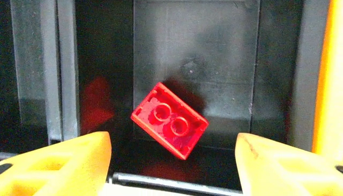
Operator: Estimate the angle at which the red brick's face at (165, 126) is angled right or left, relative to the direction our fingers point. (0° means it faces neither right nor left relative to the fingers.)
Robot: 4 degrees right
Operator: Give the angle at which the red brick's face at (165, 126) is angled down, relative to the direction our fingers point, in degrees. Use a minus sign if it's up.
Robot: -32
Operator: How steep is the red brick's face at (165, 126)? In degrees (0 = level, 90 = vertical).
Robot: 19 degrees
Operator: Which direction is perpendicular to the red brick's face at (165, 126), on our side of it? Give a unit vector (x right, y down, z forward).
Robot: (0.05, 0.06, -1.00)
